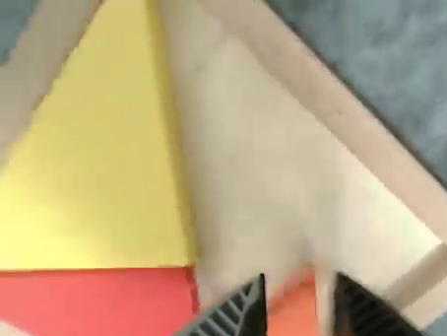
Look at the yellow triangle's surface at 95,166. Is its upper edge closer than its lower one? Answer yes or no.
yes

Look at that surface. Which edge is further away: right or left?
the left edge

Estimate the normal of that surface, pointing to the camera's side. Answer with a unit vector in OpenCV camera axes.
x=-0.20, y=0.29, z=-0.94

